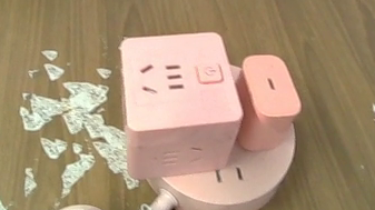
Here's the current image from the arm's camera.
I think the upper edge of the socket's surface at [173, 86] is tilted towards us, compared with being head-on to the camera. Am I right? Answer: No.
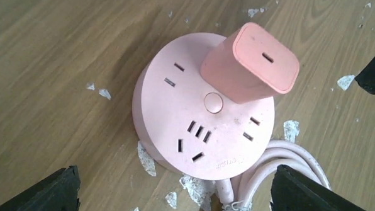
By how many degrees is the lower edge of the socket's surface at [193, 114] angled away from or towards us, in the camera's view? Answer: 7° towards.
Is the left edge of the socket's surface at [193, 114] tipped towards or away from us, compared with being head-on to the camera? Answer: Towards.
